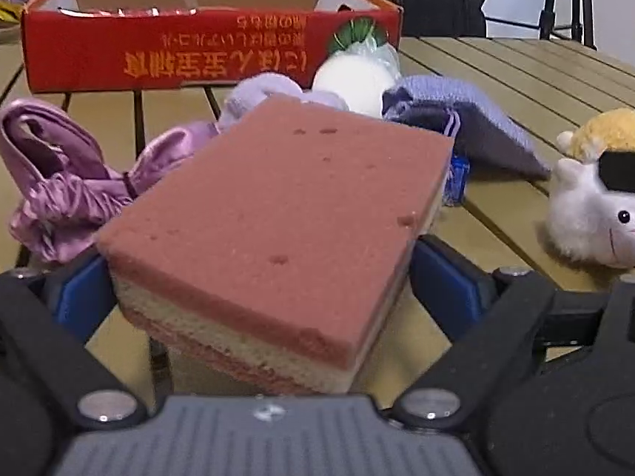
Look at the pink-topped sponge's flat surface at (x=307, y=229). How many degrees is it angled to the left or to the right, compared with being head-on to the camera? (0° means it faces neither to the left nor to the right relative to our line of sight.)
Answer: 5° right
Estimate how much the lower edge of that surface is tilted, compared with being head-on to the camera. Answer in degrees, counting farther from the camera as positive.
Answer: -50
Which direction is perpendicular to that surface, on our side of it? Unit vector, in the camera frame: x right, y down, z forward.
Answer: x=0.06, y=-0.76, z=-0.65
